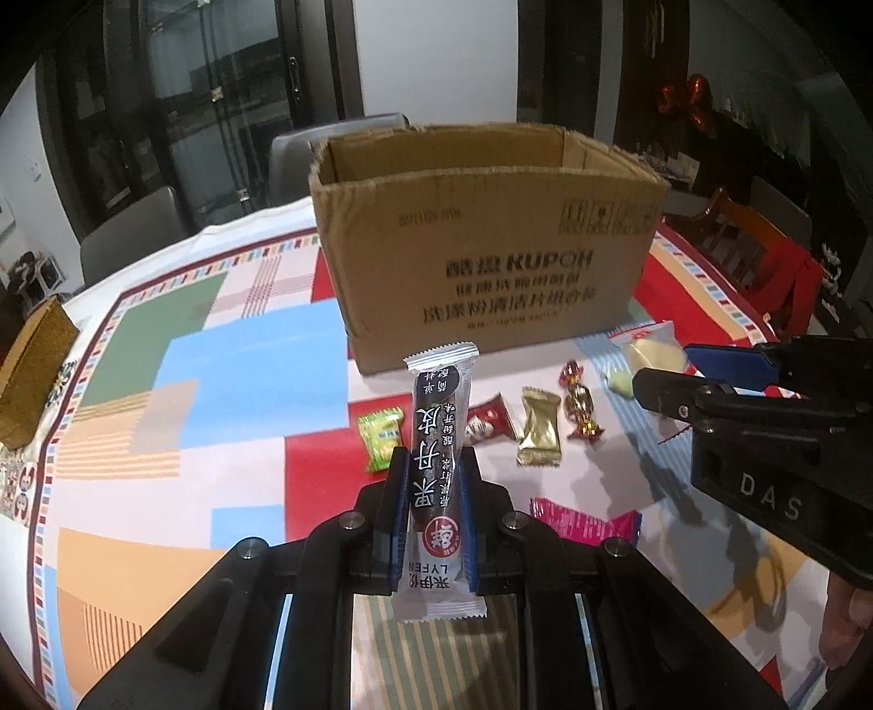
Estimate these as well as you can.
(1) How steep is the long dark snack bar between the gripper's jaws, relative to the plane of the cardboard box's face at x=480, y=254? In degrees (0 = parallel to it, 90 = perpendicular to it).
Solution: 76°
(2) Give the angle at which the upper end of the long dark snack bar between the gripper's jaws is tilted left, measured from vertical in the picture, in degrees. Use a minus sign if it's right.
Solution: -2
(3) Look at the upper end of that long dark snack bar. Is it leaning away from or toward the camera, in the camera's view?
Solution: away from the camera
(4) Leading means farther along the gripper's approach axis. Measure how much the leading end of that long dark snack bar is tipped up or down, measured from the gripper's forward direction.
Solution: 40° up
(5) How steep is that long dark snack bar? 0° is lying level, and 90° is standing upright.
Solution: 4°
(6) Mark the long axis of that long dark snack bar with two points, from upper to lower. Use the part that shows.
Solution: x=440, y=342 and x=429, y=621
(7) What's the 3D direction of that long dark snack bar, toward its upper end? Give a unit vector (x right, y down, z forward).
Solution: (0.03, -0.79, 0.61)
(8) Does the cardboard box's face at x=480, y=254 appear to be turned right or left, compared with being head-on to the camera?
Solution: right
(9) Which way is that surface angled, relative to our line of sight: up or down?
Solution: down
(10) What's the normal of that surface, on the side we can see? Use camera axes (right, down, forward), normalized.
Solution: (0.21, 0.75, -0.63)
